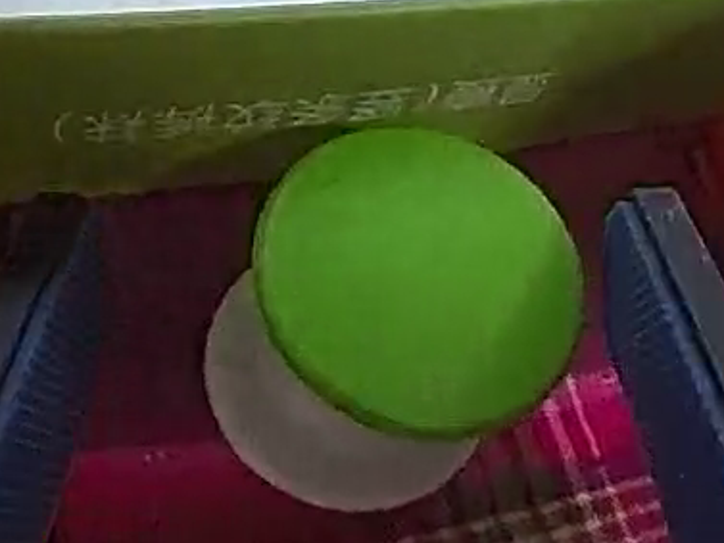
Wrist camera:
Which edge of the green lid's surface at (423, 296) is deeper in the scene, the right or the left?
The right edge.

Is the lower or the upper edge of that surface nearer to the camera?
The lower edge.

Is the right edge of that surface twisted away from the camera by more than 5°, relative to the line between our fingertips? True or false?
True.

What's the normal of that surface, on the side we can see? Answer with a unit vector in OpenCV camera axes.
(0.28, -0.41, -0.87)

